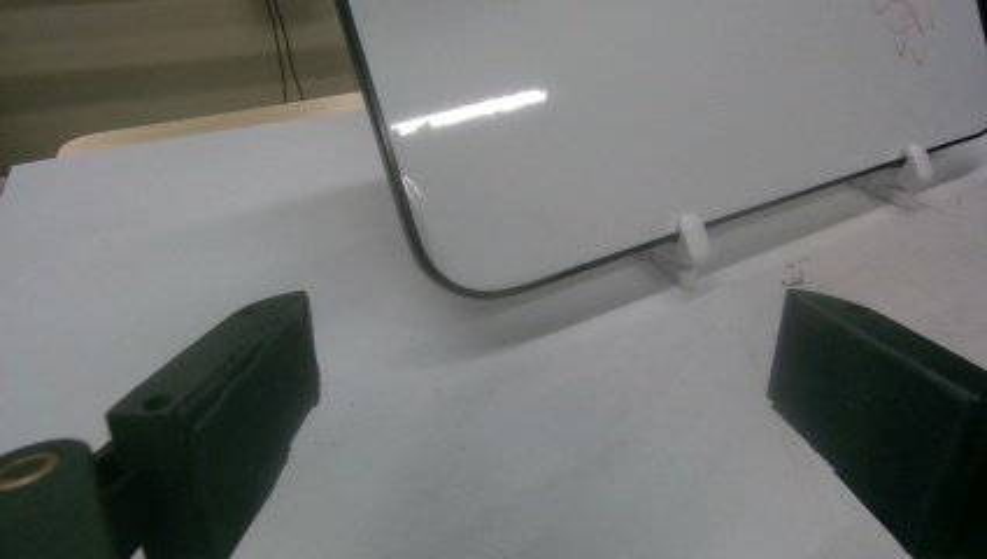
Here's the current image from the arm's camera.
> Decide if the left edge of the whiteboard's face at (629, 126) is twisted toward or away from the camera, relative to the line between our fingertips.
toward
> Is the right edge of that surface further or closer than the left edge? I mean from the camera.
further
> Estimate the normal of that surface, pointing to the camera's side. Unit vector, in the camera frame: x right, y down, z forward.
[0.34, -0.03, -0.94]
